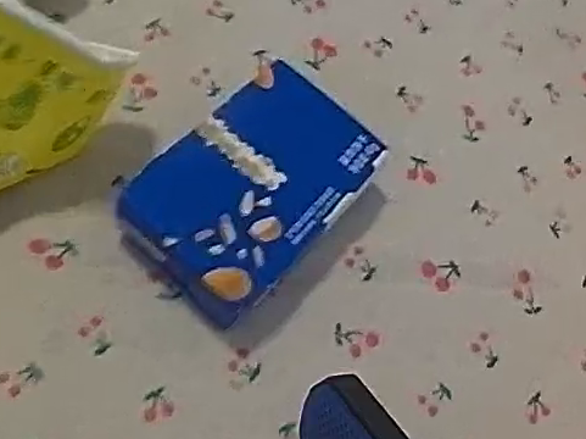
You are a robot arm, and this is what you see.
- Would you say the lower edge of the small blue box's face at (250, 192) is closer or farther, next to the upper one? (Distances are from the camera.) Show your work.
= Normal (right, down, forward): [0.26, -0.43, -0.87]
Result: Closer
